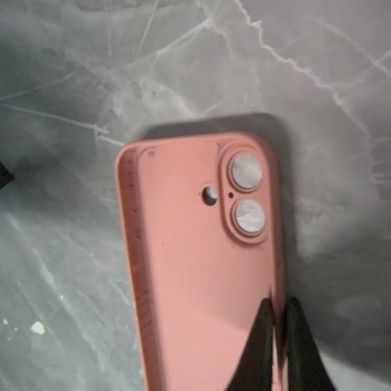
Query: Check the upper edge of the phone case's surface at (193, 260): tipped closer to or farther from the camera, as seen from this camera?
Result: Closer.
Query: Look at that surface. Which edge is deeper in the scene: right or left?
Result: Left.
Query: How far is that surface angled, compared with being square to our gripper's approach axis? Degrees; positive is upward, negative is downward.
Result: 16
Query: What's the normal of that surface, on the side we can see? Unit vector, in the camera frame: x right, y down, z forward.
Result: (-0.57, 0.23, -0.79)
